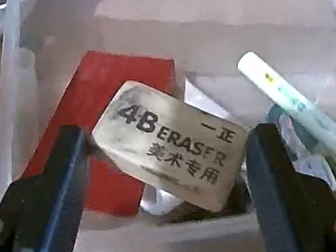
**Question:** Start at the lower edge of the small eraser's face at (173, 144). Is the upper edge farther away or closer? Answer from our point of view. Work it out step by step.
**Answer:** Normal (right, down, forward): (0.08, -0.38, -0.92)
Result: Farther away

